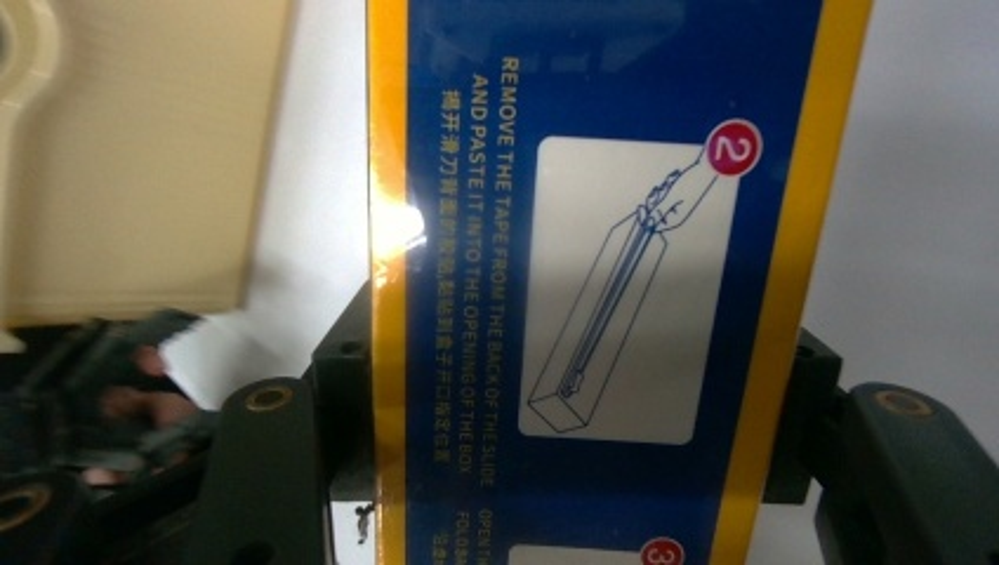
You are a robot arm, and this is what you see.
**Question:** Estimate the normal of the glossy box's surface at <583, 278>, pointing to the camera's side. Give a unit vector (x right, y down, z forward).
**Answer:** x=-0.04, y=0.25, z=-0.97

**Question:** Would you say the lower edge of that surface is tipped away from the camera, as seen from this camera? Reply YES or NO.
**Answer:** YES

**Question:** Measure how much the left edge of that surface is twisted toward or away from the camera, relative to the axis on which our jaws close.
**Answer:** 2 deg away from the camera

